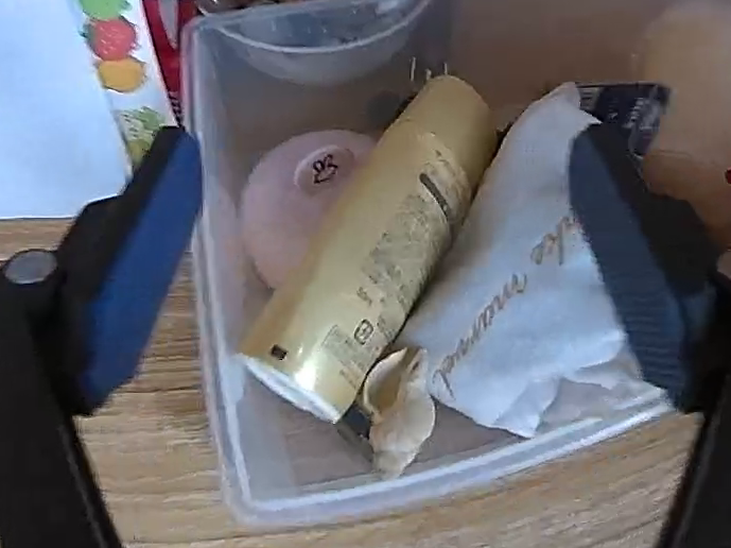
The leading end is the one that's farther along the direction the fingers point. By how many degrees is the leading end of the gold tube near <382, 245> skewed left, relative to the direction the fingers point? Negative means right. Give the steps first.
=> Ends: upper <473, 85>; lower <286, 401>
Axis, lower to upper (right, down, forward): x=0.48, y=-0.83, z=0.30
Fingers: x=0.02, y=-0.67, z=0.74
Result: -31
